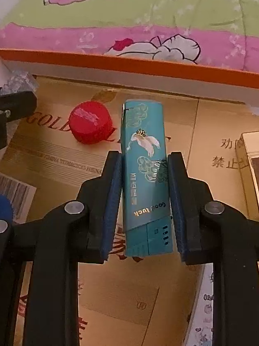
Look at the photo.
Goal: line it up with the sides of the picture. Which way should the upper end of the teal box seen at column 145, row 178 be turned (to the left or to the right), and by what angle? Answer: turn it 2° to the right
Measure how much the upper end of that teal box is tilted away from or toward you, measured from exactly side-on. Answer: 20° away from me
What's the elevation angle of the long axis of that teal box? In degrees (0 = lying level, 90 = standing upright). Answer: 1°
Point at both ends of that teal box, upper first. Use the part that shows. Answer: column 142, row 99 and column 148, row 256
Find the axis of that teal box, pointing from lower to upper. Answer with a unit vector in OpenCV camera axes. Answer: (0.00, -0.95, 0.33)
